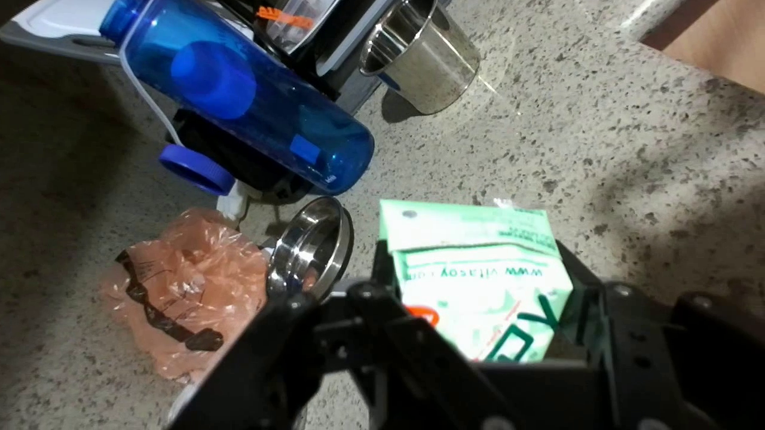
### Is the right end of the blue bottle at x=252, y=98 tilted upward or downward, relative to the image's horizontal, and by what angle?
33 degrees down

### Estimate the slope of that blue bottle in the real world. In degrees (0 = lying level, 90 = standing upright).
83 degrees

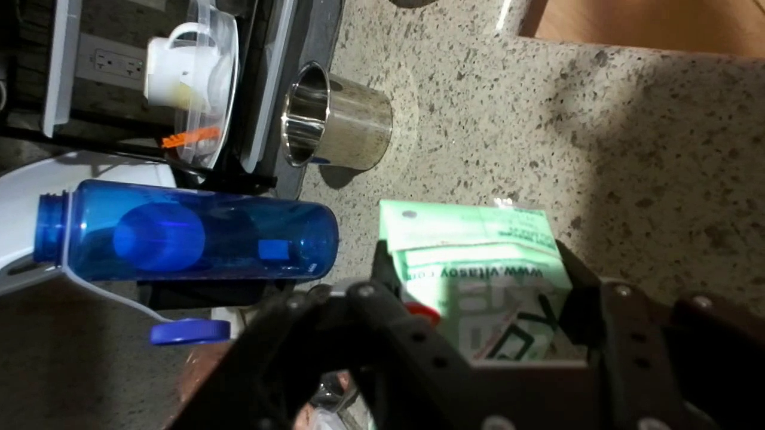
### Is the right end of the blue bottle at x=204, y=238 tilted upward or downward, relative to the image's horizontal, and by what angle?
3 degrees down

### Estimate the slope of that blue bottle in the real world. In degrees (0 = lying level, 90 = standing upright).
83 degrees

